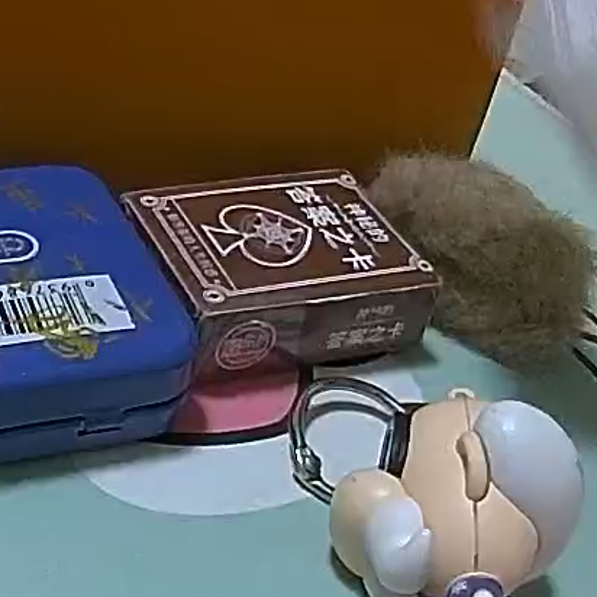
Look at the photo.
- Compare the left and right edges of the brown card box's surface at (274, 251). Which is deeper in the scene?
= the right edge
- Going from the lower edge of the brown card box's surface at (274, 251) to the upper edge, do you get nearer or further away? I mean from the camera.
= further away
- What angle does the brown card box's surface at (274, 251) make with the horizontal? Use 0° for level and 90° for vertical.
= 2 deg
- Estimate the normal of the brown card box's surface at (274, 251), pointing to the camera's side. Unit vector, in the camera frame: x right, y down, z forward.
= [0.25, -0.75, -0.61]
